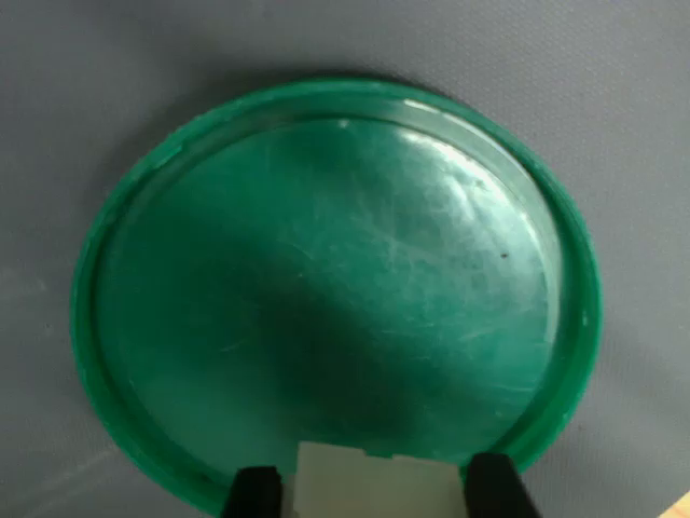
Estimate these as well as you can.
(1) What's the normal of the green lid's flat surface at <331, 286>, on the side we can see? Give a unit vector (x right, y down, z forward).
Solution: (0.03, 0.41, -0.91)
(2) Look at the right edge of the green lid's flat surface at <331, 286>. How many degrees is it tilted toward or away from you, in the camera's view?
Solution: away from me by 1 degree
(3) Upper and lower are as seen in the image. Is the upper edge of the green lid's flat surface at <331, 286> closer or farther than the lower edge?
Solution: closer
